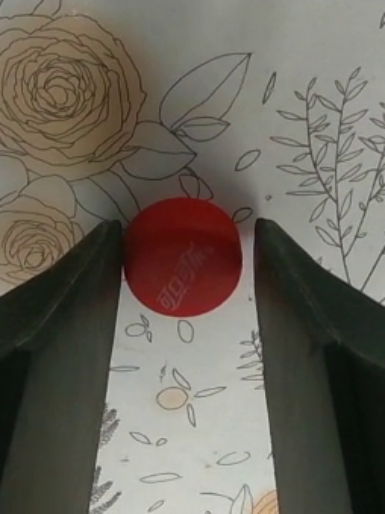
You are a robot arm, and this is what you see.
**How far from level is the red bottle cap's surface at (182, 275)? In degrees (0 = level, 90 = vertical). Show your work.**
Normal (right, down, forward): (0.06, 0.56, -0.83)
Up: (0.07, 0.56, -0.83)
Result: 1 degree.

